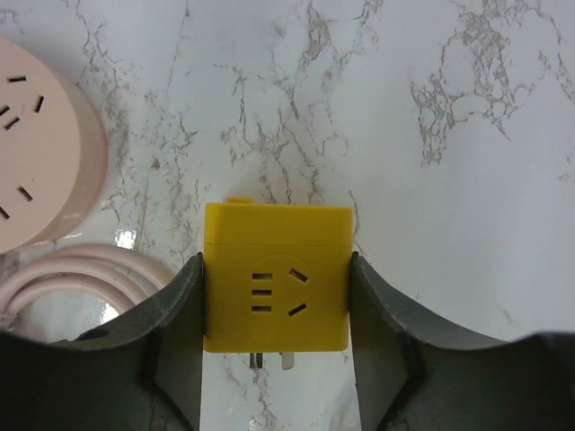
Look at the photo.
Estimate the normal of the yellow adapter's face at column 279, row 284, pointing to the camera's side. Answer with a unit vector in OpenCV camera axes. [0.12, -0.01, -0.99]
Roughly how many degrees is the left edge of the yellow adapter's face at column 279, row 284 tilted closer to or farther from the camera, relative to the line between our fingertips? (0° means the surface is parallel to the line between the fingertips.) Closer by 6°
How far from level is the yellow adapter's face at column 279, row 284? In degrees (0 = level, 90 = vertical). 2°
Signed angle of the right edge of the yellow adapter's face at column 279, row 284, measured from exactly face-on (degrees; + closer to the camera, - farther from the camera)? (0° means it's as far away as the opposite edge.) -6
